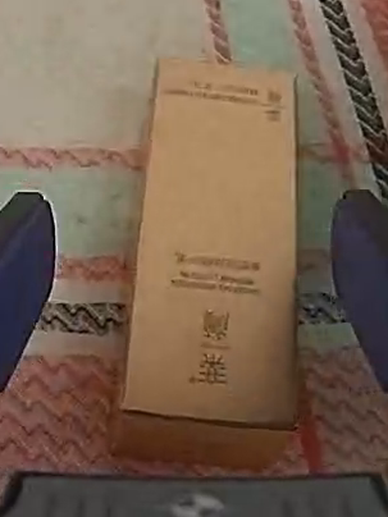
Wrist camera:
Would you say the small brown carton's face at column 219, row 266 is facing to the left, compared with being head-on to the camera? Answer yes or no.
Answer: no
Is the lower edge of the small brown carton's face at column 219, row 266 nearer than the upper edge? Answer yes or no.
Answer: yes
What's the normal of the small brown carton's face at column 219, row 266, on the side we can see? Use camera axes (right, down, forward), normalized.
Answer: (0.13, -0.46, -0.88)
